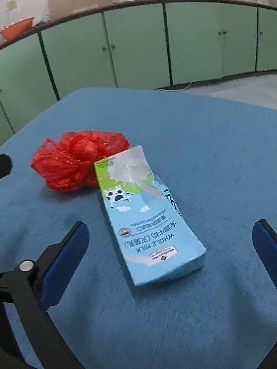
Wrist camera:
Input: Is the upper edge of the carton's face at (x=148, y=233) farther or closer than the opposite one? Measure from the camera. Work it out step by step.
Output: Normal (right, down, forward): [-0.22, -0.68, -0.70]
Result: farther
